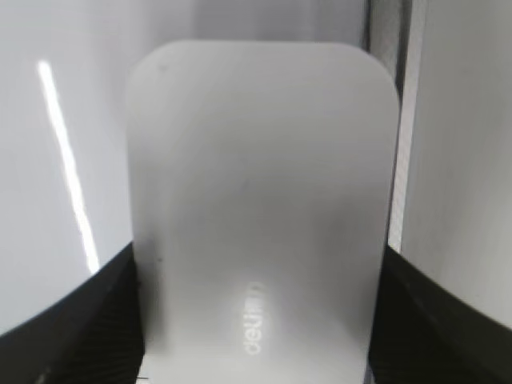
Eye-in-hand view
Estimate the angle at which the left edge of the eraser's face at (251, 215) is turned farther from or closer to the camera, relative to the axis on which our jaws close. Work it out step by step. Normal (right, down, forward): x=-0.01, y=0.33, z=-0.94
Line between the fingertips: x=1.00, y=-0.01, z=0.02
Result: 2 deg farther
